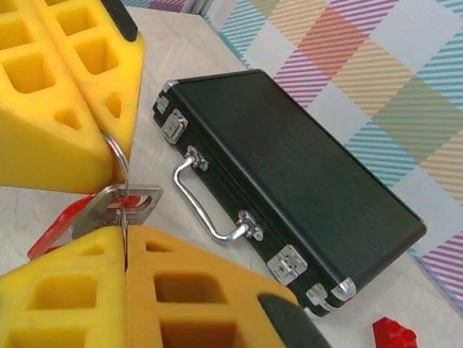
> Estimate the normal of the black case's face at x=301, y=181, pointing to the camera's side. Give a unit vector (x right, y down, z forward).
(0.49, -0.62, -0.61)
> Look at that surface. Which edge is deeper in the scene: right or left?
The right edge.
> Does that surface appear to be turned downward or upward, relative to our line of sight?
Upward.
